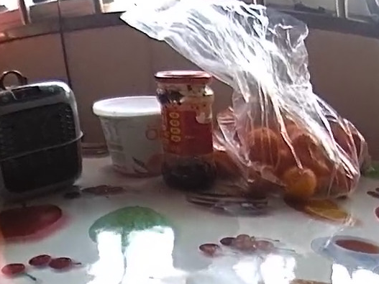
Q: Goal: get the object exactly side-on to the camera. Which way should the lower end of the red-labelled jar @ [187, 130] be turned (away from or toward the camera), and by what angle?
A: Turn it toward the camera by 13°.
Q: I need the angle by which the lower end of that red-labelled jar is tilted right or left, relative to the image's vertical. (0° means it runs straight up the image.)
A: Right by 2°.
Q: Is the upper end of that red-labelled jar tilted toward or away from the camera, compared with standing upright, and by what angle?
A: Away from the camera by 1°.
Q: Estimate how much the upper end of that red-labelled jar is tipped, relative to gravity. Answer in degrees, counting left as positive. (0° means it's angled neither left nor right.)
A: -2
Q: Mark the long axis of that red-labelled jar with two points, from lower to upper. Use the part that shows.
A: [188, 190] and [184, 70]
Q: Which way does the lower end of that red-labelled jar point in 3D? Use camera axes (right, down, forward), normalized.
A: [0.00, 0.97, 0.25]
